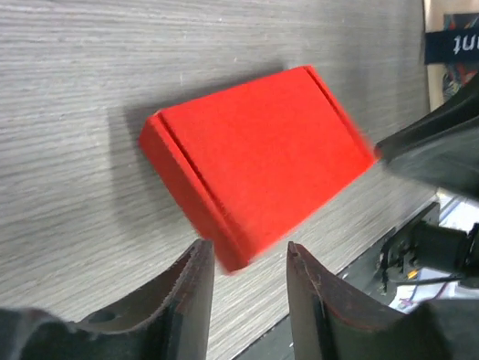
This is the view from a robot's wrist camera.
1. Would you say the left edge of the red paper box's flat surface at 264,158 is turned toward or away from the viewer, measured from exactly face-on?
toward
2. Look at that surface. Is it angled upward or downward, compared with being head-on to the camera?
up
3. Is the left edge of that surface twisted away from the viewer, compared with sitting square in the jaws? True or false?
false
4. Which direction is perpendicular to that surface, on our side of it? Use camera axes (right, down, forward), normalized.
(0.49, -0.37, -0.79)
